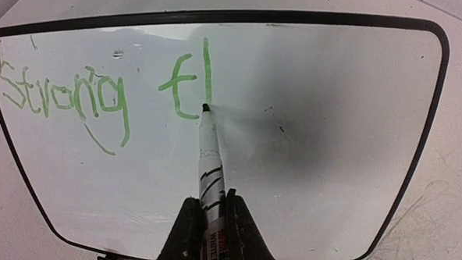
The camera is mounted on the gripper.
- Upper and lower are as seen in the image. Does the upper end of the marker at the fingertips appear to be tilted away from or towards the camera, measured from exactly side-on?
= Away
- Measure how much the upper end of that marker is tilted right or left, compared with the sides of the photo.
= 4 deg left
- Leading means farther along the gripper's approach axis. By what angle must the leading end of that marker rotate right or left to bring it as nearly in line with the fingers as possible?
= Turn it 3 deg right
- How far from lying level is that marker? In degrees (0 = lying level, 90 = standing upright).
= 34 deg
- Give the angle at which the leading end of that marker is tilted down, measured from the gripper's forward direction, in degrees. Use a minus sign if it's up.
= 6
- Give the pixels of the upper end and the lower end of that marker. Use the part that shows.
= column 206, row 104 and column 218, row 259
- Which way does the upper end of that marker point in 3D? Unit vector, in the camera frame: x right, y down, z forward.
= x=-0.11, y=-0.53, z=0.84
